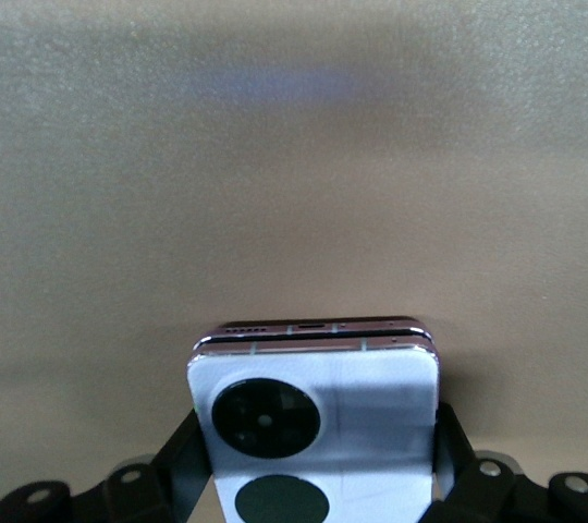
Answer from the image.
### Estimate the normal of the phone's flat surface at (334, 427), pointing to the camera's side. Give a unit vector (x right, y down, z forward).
[-0.09, 0.38, -0.92]

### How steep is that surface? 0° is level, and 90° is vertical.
4°.

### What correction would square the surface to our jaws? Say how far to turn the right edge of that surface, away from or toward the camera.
Turn it toward the camera by 1°.

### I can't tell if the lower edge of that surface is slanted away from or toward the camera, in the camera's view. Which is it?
Away.

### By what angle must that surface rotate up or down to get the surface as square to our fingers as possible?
Turn it up by 16°.

